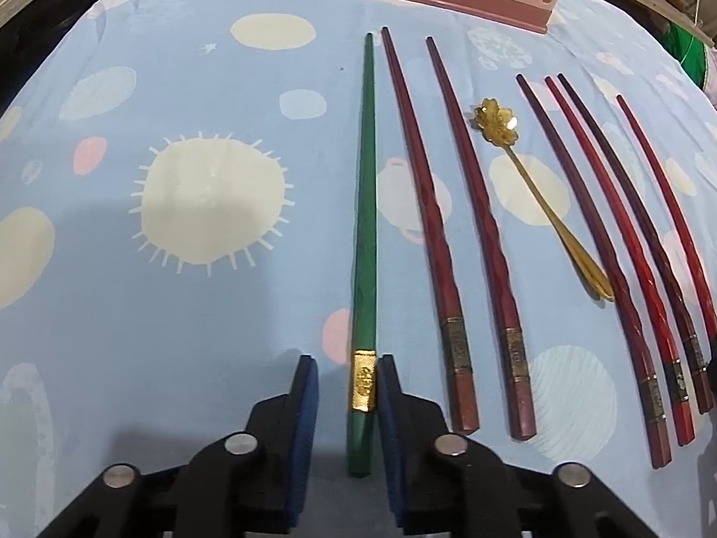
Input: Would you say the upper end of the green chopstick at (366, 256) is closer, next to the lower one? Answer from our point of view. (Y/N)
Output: N
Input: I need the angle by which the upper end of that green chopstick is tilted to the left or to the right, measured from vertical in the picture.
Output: 1° to the right
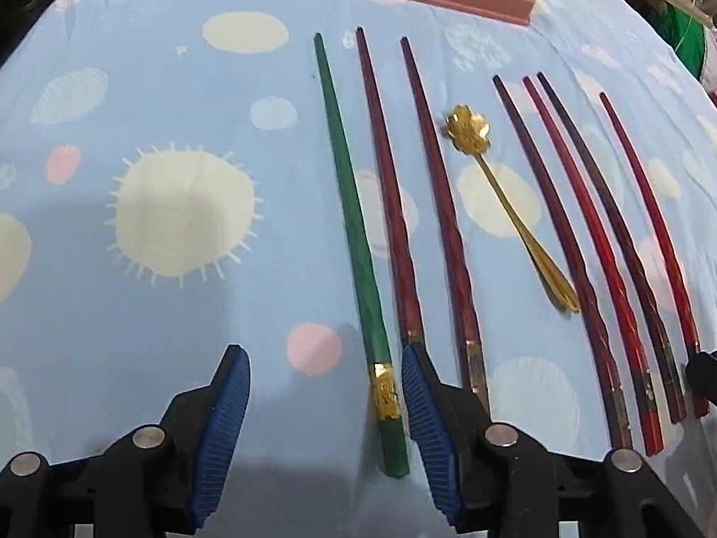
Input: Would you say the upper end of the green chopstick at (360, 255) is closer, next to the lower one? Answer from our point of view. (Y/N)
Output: N
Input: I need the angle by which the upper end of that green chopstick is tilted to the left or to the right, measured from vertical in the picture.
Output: 10° to the left
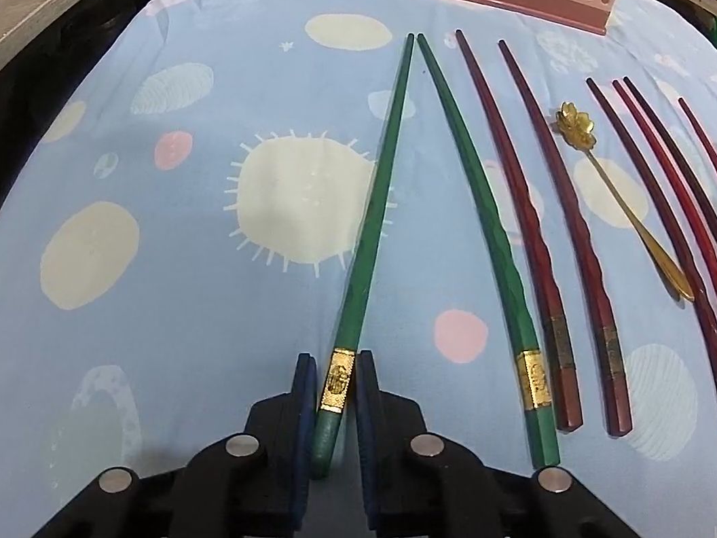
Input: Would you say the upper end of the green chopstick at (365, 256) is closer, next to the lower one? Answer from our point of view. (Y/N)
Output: N
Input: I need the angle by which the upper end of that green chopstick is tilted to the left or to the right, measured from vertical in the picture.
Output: 12° to the right
